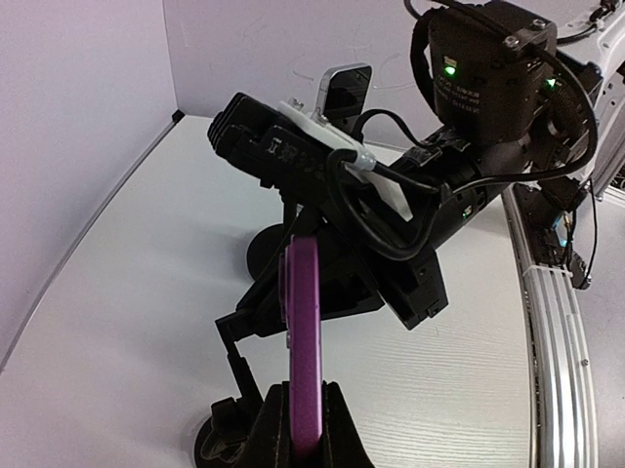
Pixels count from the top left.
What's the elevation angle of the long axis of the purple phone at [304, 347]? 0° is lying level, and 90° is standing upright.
8 degrees

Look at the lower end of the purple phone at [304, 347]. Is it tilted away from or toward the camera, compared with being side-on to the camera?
toward the camera

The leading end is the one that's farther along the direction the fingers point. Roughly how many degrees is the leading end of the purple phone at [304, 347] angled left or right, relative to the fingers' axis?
3 degrees left

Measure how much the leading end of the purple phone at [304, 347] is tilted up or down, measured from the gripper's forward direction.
33 degrees up

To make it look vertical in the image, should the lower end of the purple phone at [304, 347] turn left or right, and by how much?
turn it 2 degrees left

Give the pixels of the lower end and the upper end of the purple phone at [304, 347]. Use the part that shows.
[309, 459] and [300, 236]

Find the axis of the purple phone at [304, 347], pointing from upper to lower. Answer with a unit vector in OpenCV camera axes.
[0.05, 0.86, -0.51]

